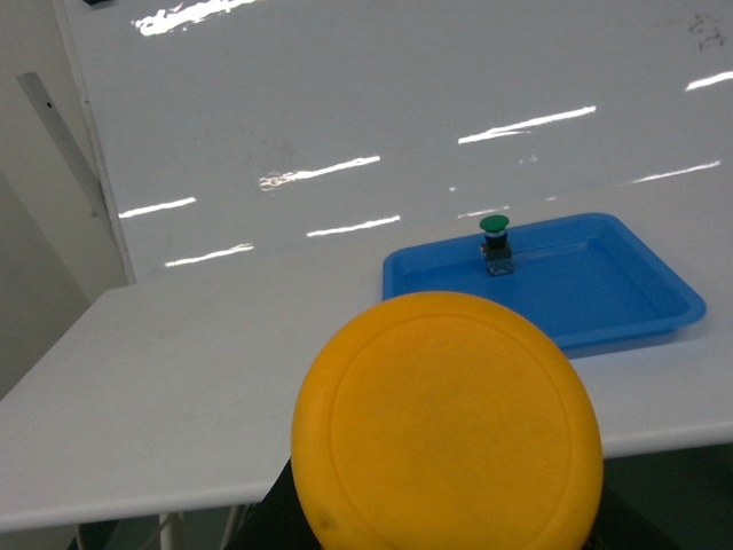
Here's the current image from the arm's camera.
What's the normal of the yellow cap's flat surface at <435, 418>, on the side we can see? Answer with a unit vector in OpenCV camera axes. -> (-0.07, -0.29, -0.96)
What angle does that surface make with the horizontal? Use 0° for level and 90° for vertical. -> 42°
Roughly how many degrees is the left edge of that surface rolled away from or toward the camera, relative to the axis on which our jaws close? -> Away from the camera by 2°
